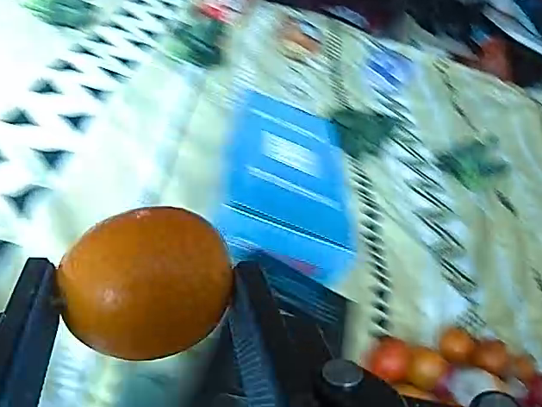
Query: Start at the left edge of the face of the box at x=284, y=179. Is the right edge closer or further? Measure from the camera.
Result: further
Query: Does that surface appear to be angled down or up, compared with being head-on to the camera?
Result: up
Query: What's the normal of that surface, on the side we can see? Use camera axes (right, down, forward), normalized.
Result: x=0.41, y=-0.74, z=-0.53
